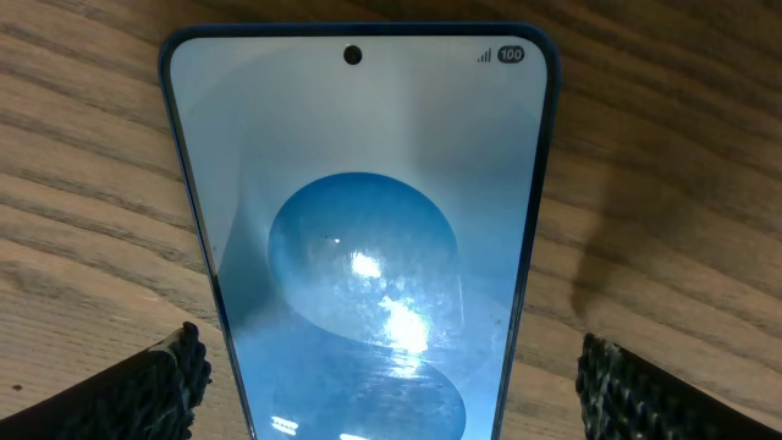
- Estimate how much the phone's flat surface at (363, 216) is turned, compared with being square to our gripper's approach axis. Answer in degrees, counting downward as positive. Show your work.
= Normal (right, down, forward): [-0.04, 0.43, -0.90]
Fingers: [0.01, -0.44, 0.90]
Result: -1
